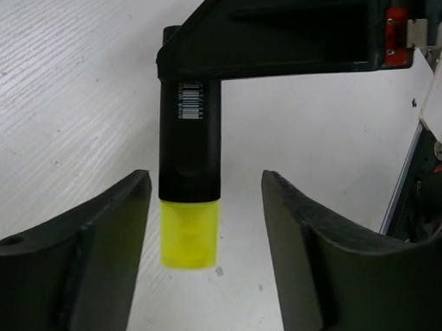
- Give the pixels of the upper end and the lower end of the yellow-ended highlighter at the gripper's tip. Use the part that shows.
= 189,80 and 188,268
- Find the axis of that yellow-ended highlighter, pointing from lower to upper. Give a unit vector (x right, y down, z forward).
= x=0.02, y=-0.97, z=-0.24
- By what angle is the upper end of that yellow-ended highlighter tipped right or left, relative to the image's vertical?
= 0°
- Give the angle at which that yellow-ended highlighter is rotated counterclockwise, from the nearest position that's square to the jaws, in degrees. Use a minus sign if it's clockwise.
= -2
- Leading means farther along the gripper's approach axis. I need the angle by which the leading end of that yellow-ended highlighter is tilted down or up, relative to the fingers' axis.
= up by 49°
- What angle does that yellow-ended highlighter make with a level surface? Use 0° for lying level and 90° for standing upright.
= 18°
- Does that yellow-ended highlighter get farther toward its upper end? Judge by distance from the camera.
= no
